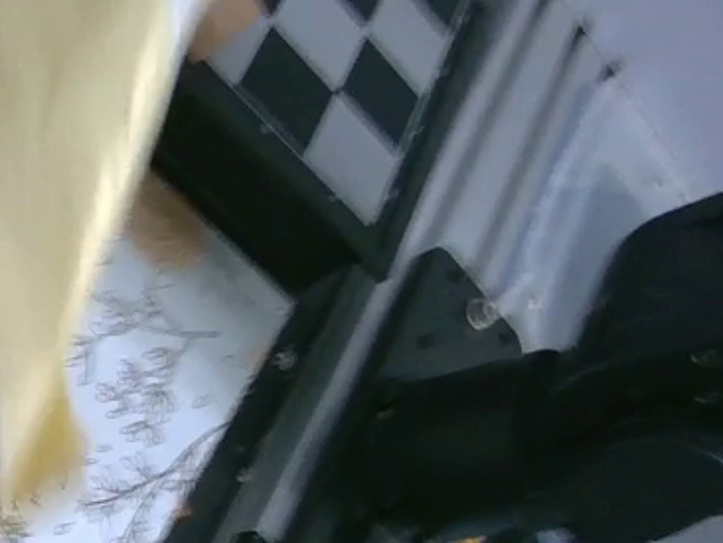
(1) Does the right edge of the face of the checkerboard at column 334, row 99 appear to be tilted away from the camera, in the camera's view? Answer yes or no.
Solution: yes
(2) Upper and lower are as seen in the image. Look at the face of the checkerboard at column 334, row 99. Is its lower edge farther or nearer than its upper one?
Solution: nearer
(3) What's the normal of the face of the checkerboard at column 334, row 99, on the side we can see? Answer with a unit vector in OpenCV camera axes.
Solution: [0.75, -0.30, -0.58]
